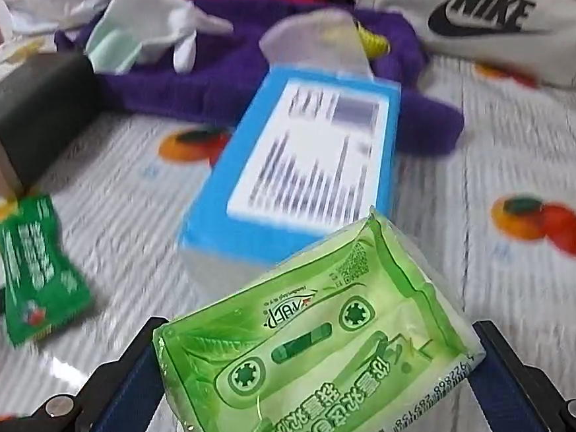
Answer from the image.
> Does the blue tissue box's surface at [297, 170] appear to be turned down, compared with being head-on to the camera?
No.
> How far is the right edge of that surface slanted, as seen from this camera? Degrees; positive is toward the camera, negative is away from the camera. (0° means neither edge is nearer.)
-2
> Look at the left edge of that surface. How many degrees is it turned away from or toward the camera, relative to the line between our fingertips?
4° toward the camera.
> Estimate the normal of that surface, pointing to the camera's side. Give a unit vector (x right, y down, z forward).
x=0.01, y=-0.64, z=-0.77
